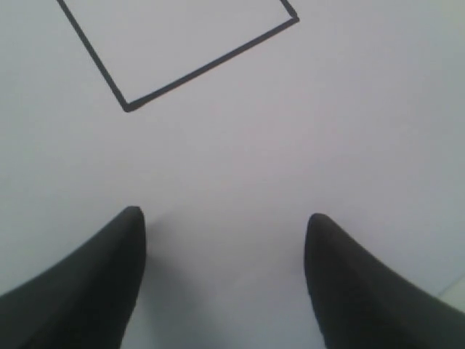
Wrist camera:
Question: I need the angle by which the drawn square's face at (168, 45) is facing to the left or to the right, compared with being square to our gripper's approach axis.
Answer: to the right by 2 degrees

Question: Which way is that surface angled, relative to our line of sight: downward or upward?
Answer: upward

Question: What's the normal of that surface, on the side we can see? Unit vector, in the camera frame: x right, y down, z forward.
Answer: [0.05, -0.23, -0.97]

